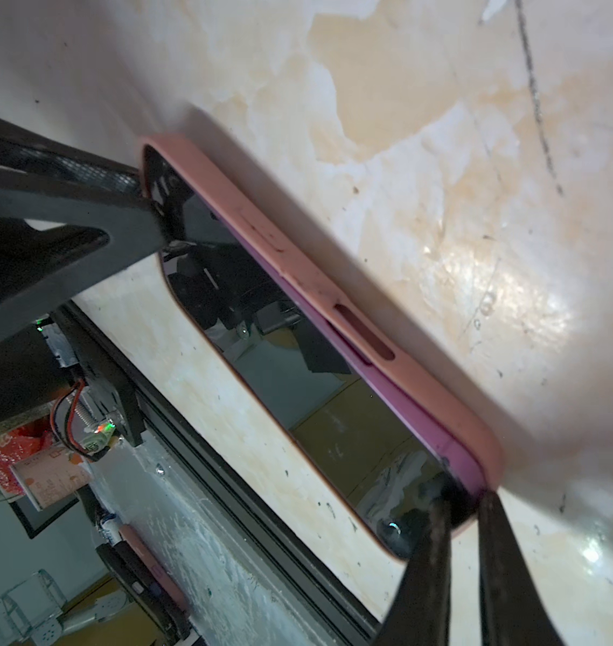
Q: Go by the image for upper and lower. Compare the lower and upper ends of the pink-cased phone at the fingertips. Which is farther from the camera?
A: Upper.
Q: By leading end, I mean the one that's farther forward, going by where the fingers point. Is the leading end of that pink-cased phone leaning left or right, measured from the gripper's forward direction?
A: Left.
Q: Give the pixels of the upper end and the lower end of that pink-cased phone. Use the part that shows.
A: (156, 131) and (500, 483)
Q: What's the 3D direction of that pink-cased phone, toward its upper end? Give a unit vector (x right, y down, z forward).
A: x=-0.61, y=-0.65, z=0.45
